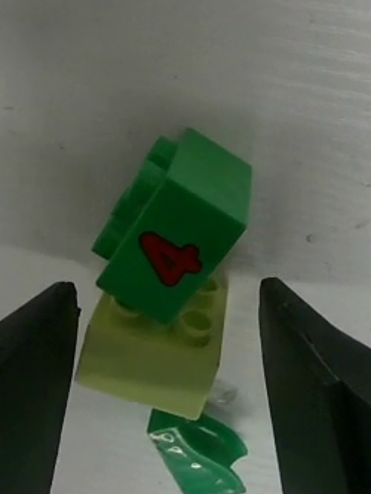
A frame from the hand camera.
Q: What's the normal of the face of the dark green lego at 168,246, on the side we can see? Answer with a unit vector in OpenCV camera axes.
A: (-0.09, 0.45, -0.89)
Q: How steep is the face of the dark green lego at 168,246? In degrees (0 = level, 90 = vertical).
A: 4 deg
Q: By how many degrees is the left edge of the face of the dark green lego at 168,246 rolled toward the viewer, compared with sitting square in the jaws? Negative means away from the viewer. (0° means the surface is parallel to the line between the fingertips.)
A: -5
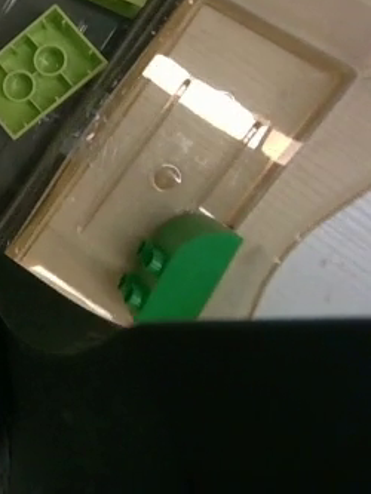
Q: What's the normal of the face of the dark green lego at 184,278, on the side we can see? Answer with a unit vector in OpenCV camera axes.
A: (0.20, 0.19, -0.96)
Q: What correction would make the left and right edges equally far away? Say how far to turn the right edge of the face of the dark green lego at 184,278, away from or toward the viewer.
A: turn it 12 deg toward the viewer
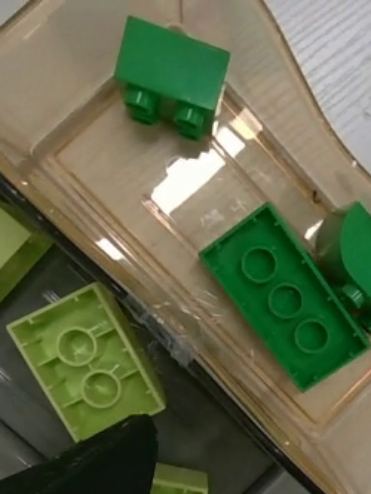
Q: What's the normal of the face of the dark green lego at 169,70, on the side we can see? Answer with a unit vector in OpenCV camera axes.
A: (-0.04, 0.00, -1.00)
